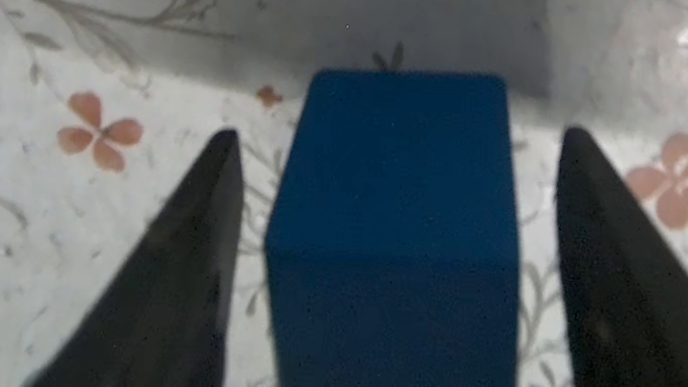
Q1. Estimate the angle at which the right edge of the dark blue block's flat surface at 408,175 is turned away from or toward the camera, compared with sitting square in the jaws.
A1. 3° toward

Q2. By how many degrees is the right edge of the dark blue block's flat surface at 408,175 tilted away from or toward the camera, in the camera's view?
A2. 3° toward

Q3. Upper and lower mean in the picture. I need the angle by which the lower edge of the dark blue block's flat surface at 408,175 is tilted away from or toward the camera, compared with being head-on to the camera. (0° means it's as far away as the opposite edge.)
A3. 44° toward

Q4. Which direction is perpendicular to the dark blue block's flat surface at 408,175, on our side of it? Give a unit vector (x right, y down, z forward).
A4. (-0.08, -0.68, -0.72)

